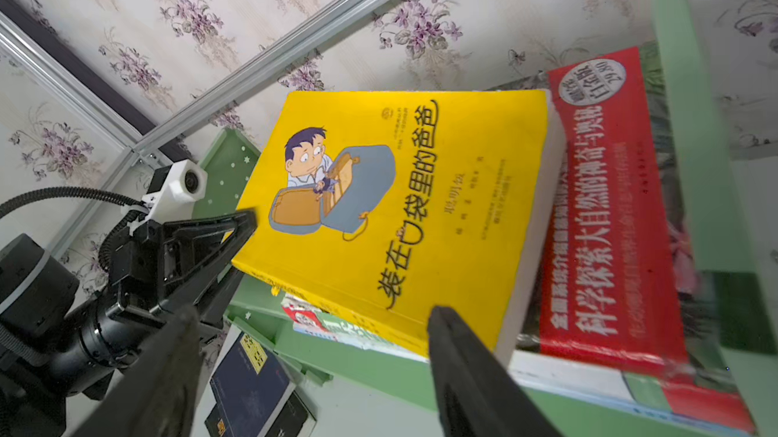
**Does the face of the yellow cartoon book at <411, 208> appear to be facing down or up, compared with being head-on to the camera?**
up

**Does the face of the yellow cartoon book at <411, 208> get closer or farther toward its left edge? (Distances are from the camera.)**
farther

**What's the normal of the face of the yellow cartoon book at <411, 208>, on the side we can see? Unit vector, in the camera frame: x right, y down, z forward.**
(-0.45, -0.44, -0.78)

